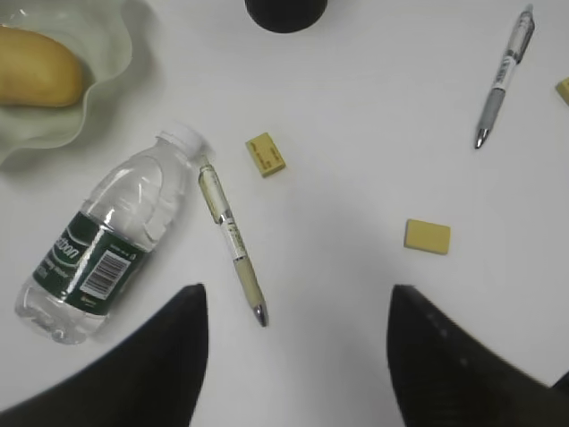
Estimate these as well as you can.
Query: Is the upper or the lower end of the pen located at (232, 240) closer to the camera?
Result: The lower end.
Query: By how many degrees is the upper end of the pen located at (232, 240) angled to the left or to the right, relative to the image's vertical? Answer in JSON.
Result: {"direction": "left", "degrees": 22}
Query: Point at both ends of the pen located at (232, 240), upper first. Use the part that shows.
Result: (199, 156) and (266, 326)
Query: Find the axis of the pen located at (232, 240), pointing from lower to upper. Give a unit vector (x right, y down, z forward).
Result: (-0.39, -0.89, 0.23)
